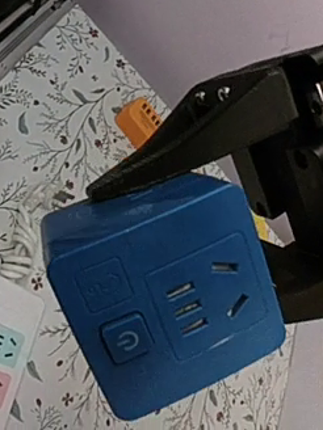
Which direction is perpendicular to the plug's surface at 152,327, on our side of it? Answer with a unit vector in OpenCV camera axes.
[0.30, 0.17, -0.94]

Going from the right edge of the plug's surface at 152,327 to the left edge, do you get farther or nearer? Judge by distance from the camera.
Nearer.

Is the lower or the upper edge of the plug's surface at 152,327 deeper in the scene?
The lower edge.

